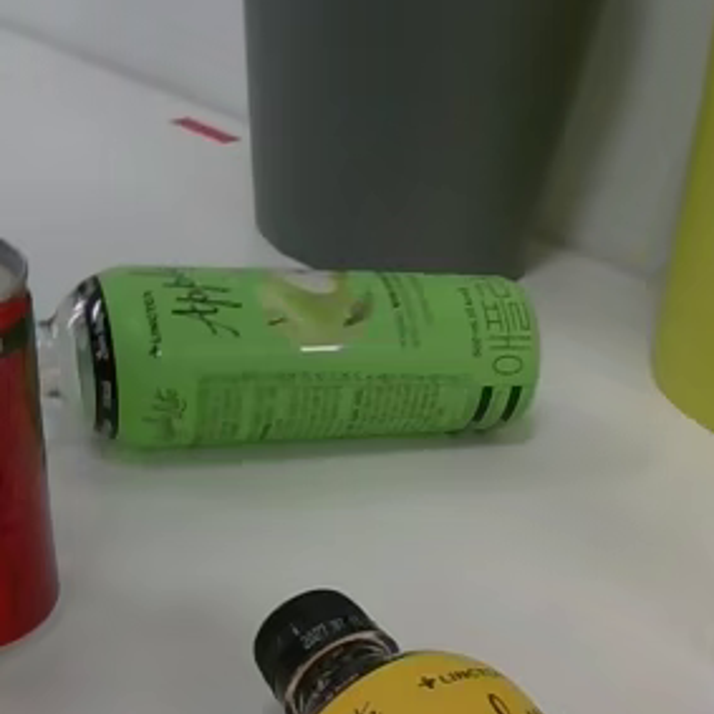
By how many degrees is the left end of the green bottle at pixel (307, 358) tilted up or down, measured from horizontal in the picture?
1° down
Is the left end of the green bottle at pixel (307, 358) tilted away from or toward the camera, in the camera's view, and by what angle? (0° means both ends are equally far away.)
17° toward
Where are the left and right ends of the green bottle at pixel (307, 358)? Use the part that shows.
(46, 361) and (539, 355)
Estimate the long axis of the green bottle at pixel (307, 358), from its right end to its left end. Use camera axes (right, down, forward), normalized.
[-0.95, 0.03, -0.32]
